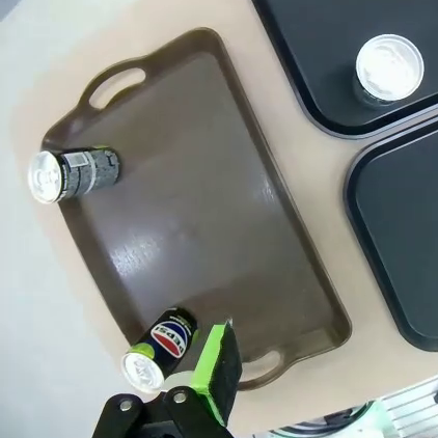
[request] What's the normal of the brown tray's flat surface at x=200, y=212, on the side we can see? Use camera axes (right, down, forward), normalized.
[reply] (-0.31, 0.21, -0.93)
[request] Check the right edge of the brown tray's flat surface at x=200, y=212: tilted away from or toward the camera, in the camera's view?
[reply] Toward the camera.
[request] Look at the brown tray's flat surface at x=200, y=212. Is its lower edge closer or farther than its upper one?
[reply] Farther.
